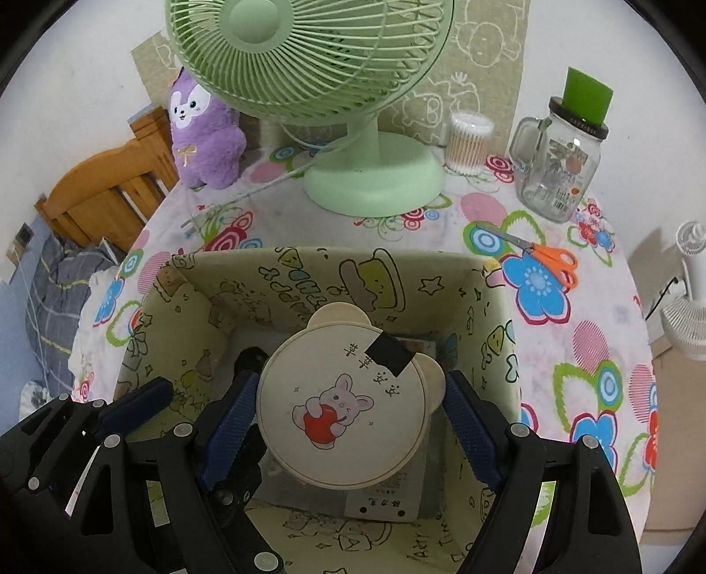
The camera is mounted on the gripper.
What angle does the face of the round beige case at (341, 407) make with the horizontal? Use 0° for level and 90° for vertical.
11°
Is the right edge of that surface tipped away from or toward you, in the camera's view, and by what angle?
toward me by 3°
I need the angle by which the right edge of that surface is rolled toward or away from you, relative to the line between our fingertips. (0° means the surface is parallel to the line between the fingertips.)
toward me by 1°
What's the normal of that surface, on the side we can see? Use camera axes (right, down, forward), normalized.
(-0.01, -0.39, -0.92)
